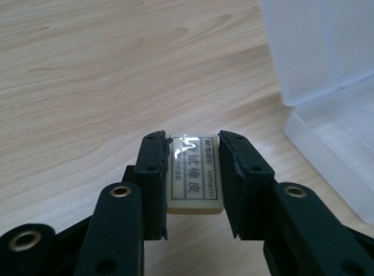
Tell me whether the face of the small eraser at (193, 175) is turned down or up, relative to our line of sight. up
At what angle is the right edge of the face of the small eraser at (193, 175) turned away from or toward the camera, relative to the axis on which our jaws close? toward the camera by 1°
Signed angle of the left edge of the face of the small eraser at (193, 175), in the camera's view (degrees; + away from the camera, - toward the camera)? -4
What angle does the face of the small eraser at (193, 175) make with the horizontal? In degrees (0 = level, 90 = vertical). 4°
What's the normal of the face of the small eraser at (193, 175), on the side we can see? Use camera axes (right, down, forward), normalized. x=0.04, y=-0.61, z=-0.79
